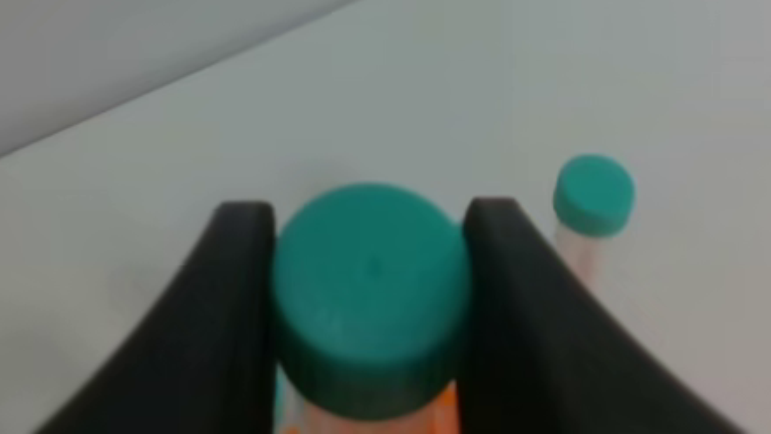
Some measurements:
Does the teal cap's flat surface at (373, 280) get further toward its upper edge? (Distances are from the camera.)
yep
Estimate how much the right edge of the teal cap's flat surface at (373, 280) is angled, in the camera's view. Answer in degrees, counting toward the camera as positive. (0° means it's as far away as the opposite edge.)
-2
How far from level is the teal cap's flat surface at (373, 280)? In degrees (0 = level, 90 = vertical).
3°
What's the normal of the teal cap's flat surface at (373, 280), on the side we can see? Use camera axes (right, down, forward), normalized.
x=0.04, y=-0.60, z=-0.80
